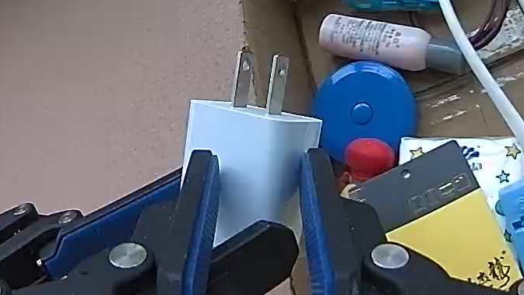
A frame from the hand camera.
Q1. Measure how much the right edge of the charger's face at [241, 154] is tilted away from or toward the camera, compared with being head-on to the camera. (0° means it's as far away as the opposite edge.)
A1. toward by 29 degrees

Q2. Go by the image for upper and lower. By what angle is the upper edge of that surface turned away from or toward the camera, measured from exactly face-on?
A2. away by 8 degrees

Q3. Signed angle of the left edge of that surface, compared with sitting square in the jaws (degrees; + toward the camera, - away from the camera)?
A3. -27

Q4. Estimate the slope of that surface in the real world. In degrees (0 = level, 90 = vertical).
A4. 5 degrees

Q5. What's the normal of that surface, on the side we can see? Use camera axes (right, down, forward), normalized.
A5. x=-0.44, y=-0.13, z=-0.89

